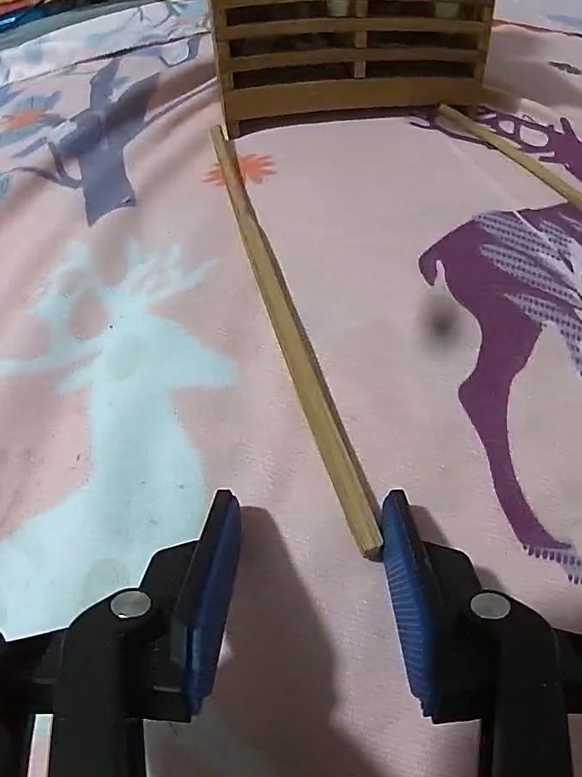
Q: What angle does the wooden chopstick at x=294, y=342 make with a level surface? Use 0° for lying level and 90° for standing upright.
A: 0 degrees.
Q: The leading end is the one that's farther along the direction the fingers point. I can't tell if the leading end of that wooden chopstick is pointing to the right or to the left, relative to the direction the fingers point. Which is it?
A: Left.
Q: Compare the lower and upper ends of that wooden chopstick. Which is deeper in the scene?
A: Upper.
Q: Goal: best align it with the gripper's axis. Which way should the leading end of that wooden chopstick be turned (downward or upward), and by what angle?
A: Turn it down by 39 degrees.
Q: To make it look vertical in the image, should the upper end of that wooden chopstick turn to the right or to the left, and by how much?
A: Turn it right by 21 degrees.
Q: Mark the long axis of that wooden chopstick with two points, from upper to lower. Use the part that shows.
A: x=211, y=128 and x=377, y=556
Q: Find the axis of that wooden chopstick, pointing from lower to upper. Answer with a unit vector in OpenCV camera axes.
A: [-0.28, -0.79, 0.55]
